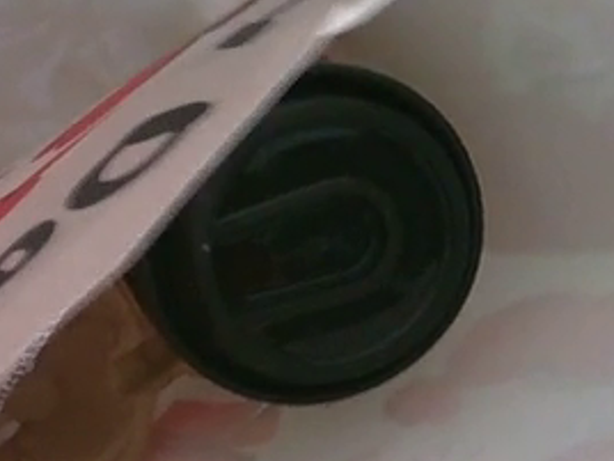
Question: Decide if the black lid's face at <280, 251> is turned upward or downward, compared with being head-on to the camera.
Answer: downward

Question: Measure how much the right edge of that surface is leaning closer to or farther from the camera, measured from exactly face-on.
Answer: farther from the camera by 12°

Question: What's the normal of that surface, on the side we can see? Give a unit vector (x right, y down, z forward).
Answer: (0.24, 0.12, -0.96)

